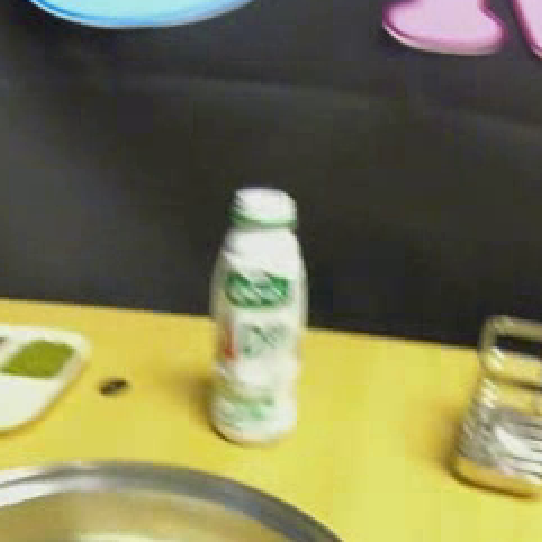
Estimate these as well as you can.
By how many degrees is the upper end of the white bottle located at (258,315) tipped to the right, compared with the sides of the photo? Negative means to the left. 3
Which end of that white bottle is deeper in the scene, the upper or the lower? lower
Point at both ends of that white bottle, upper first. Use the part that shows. (265,188) and (253,442)
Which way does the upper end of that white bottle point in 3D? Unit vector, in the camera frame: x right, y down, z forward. [0.05, -0.98, -0.20]
